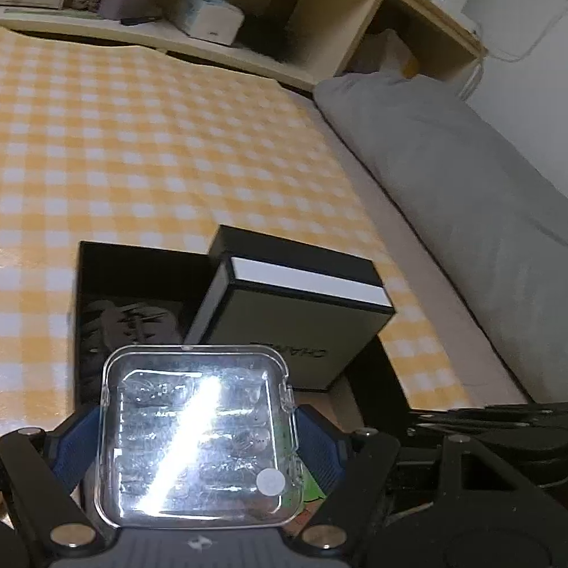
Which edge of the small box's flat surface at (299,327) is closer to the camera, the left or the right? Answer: left
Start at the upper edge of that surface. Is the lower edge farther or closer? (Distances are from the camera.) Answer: farther
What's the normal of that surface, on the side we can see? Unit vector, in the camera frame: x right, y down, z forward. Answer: x=0.25, y=0.69, z=-0.68
